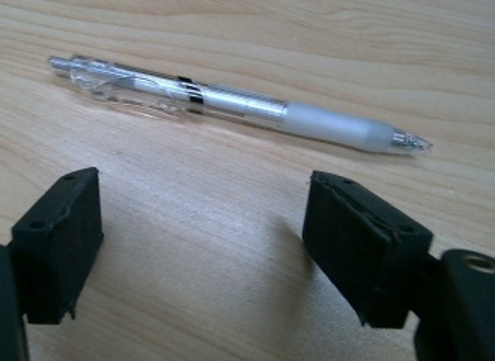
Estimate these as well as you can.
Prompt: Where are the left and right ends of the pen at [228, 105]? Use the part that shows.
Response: [48, 68] and [431, 147]

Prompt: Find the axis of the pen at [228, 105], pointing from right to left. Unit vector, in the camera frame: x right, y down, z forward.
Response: (-0.97, -0.22, -0.12)

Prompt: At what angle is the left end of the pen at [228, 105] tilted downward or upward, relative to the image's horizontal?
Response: 12° upward

